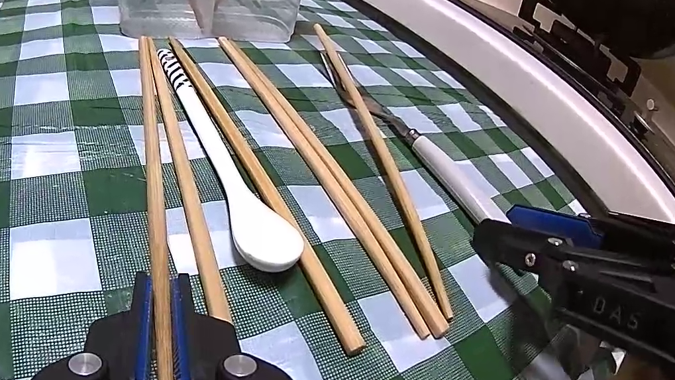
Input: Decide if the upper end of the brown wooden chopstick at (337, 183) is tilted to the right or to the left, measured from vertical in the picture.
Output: to the left
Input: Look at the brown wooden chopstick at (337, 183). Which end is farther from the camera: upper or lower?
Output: the upper end
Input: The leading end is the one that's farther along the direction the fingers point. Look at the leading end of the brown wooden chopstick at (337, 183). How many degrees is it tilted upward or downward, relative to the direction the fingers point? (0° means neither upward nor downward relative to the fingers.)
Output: 28 deg upward
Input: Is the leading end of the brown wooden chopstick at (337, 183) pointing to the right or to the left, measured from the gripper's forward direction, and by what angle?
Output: 14 deg to the left
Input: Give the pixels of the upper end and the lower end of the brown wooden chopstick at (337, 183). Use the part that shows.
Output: (220, 37) and (436, 339)
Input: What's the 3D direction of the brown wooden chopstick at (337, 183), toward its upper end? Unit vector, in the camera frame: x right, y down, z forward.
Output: x=-0.50, y=-0.68, z=0.54
